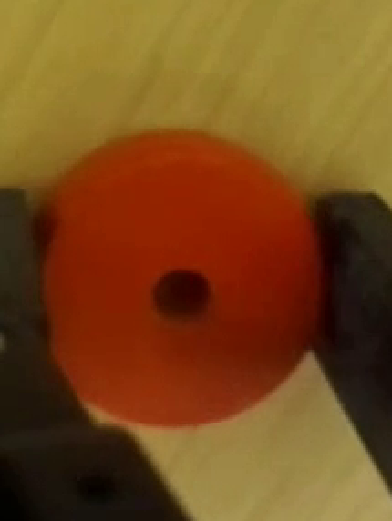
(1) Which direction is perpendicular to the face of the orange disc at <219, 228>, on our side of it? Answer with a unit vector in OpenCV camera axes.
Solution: [0.18, 0.28, -0.94]
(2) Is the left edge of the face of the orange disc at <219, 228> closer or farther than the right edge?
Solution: closer
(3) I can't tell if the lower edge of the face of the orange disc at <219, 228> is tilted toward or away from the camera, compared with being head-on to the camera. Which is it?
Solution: away
